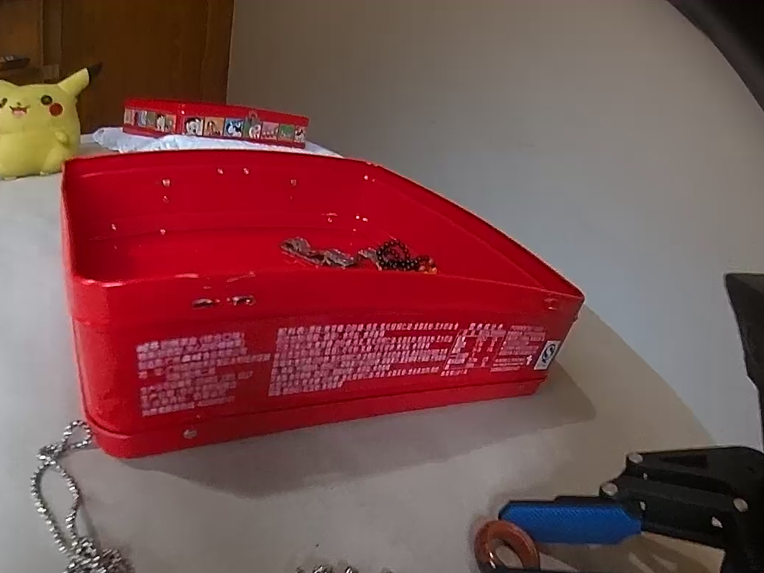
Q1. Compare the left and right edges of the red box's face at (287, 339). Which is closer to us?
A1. The left edge.

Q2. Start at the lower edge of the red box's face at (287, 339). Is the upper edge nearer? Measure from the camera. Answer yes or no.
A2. Yes.

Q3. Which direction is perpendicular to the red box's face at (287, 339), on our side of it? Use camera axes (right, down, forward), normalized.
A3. x=0.54, y=0.45, z=-0.71

